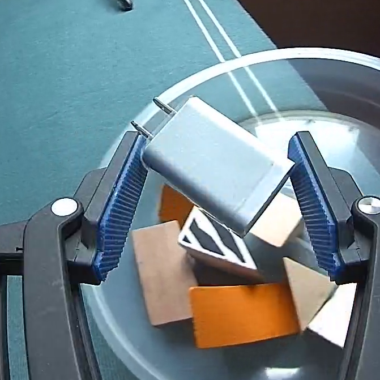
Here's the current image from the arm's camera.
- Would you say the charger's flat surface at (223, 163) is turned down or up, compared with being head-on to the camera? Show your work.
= Normal (right, down, forward): (-0.15, -0.29, -0.94)
Result: Up.
